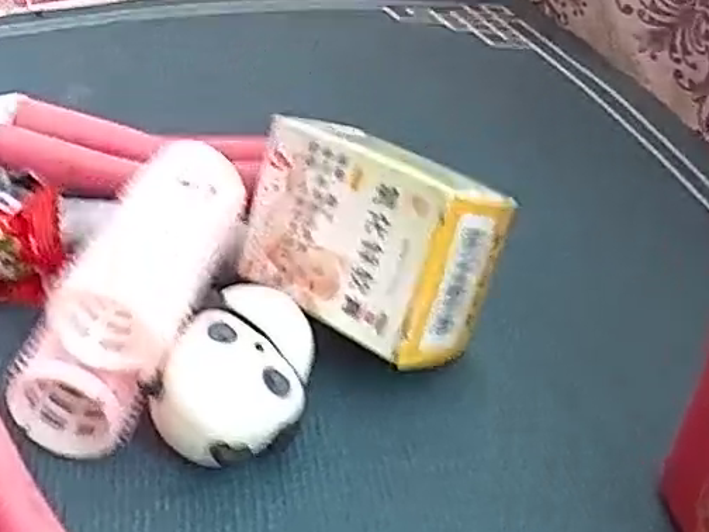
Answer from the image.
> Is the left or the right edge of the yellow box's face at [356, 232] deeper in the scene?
The left edge.
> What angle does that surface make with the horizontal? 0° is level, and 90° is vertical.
65°.
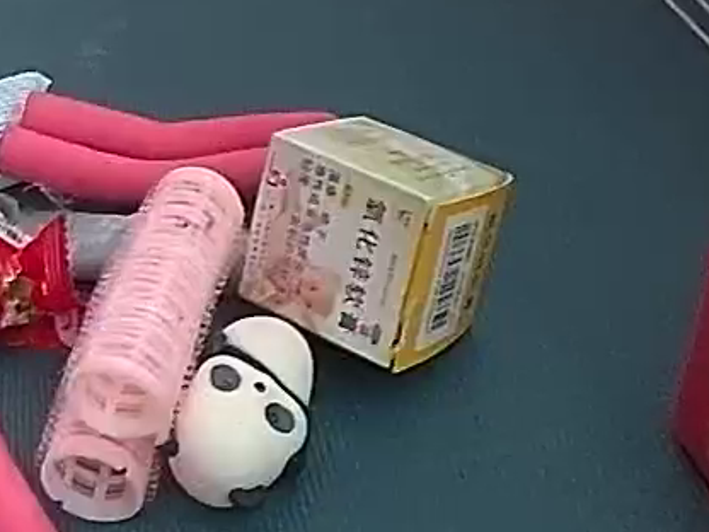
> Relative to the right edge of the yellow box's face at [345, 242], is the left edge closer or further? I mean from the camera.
Further.
